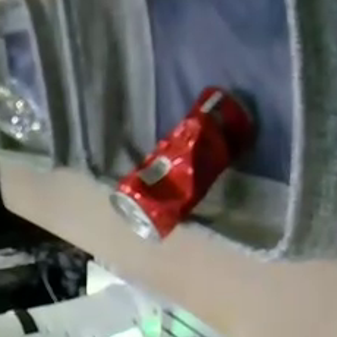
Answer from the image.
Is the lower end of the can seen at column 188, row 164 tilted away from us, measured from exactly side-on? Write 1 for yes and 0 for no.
0

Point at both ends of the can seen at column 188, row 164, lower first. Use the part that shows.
column 132, row 227 and column 242, row 100

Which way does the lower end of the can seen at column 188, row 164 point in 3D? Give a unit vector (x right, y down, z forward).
x=-0.63, y=0.68, z=-0.36

